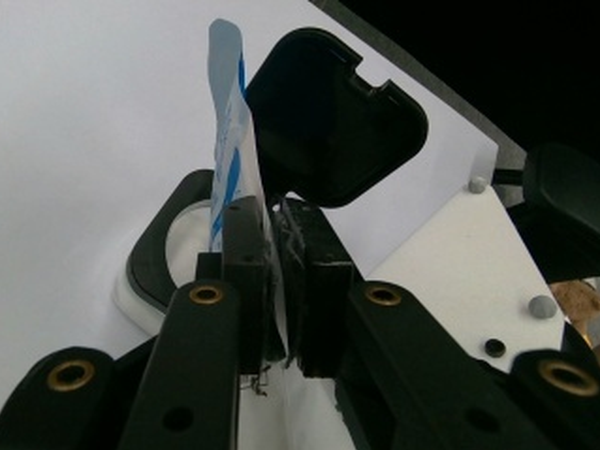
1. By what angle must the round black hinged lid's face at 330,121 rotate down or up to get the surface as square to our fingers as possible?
turn it up by 28 degrees
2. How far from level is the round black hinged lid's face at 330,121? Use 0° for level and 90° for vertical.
79 degrees
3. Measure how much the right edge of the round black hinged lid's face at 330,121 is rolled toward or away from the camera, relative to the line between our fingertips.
toward by 22 degrees
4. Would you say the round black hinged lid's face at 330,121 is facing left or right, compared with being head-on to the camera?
left
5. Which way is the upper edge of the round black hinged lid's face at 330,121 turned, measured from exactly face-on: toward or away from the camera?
toward
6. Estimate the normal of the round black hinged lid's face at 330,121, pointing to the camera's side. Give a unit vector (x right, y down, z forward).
x=-0.27, y=0.67, z=-0.69
